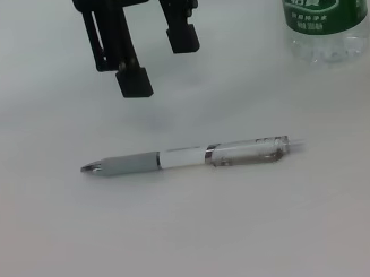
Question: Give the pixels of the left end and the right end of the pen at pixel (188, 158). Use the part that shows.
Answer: (81, 169) and (296, 147)

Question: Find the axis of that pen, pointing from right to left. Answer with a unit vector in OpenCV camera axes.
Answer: (-0.97, 0.11, 0.20)

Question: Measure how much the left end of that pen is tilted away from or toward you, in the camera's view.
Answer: 11° away from me

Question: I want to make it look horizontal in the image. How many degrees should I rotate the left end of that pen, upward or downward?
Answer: turn it 6° upward

